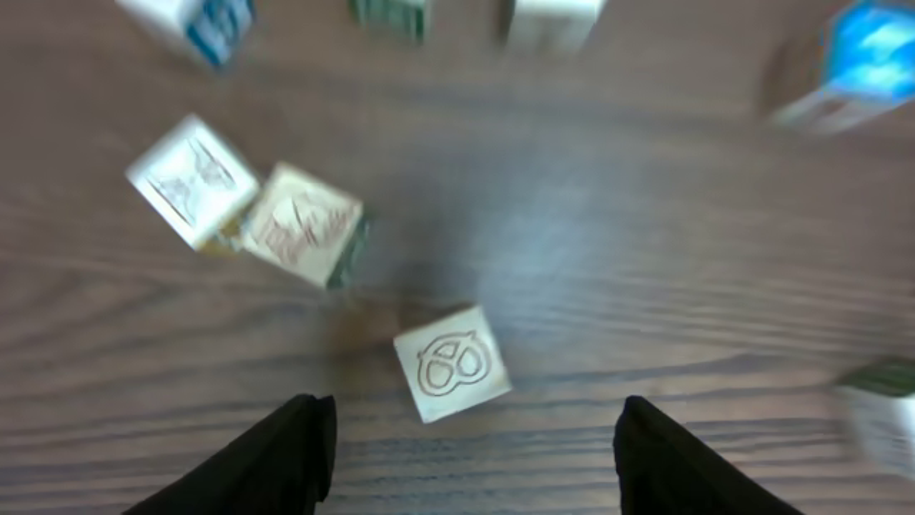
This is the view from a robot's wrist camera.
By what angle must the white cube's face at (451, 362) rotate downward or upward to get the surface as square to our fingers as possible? Turn it down by 29 deg
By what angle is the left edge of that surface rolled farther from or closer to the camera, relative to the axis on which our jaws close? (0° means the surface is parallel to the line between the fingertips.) Closer by 2 deg
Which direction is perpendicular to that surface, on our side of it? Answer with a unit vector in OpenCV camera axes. (0.03, -0.06, -1.00)
